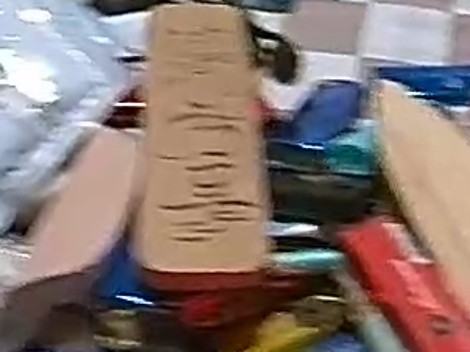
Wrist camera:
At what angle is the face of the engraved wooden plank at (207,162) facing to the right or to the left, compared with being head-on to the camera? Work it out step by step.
Normal (right, down, forward): [0.04, -0.78, -0.62]
Result: 2 degrees right
